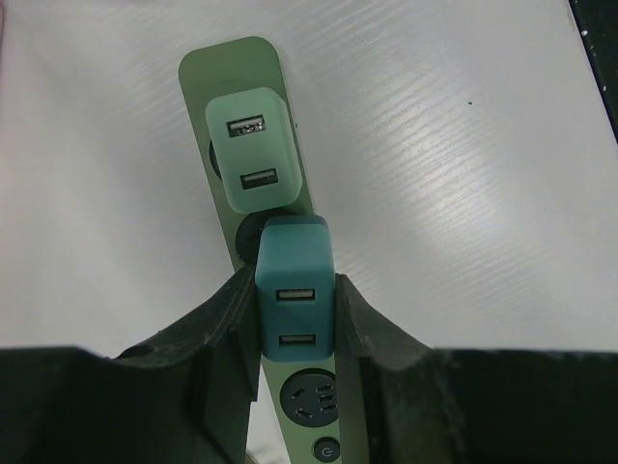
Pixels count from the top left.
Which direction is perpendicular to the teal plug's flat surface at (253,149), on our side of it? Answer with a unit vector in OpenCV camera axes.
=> (0.05, 0.25, -0.97)
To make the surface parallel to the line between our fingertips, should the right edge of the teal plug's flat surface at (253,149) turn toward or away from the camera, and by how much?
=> turn it 4 degrees toward the camera
